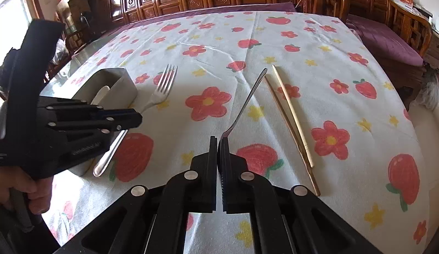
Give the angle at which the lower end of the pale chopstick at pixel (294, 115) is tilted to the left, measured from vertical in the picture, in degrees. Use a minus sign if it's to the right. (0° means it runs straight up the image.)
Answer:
-21
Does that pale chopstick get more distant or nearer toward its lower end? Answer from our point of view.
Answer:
nearer
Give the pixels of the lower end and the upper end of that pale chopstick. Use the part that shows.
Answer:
(312, 167) and (272, 64)
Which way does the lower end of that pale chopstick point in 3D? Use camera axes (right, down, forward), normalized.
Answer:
x=0.03, y=0.80, z=-0.59
